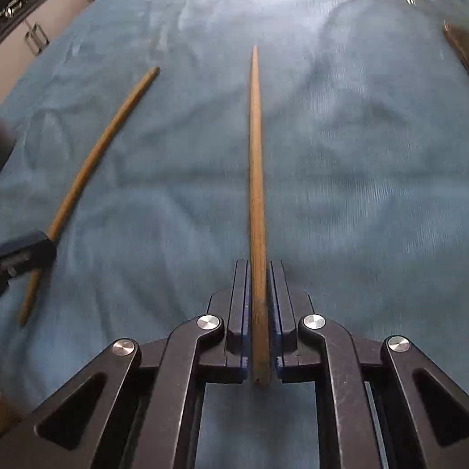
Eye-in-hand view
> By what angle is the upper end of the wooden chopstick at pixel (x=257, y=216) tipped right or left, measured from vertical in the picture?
2 degrees left
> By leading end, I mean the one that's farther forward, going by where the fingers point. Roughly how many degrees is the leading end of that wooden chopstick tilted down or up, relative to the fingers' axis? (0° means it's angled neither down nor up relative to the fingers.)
46 degrees up
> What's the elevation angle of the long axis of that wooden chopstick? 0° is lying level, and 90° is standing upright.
2 degrees
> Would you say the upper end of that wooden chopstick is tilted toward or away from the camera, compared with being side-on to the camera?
away from the camera
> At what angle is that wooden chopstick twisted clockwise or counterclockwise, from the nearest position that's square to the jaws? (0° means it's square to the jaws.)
2 degrees counterclockwise
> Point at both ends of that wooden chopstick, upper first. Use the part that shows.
(x=252, y=46) and (x=261, y=385)
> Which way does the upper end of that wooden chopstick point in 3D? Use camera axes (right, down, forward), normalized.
[0.01, -0.93, 0.36]
